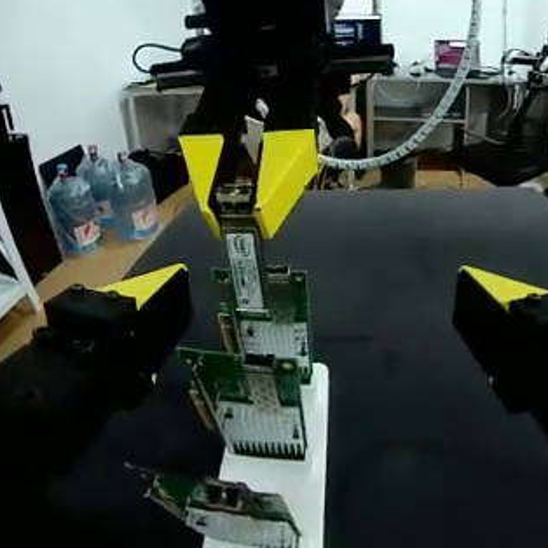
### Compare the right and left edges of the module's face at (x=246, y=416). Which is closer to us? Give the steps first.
Normal (right, down, forward): [-0.14, 0.58, -0.80]
Result: the right edge

